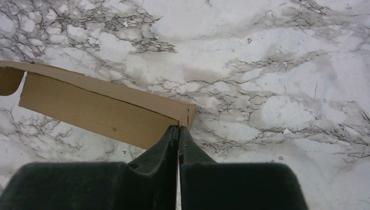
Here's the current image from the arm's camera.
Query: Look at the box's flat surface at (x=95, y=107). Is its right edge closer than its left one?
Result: yes
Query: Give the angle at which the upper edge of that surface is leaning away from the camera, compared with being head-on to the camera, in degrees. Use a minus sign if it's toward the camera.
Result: -7
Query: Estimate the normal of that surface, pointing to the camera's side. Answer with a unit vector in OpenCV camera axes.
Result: x=-0.16, y=0.09, z=-0.98
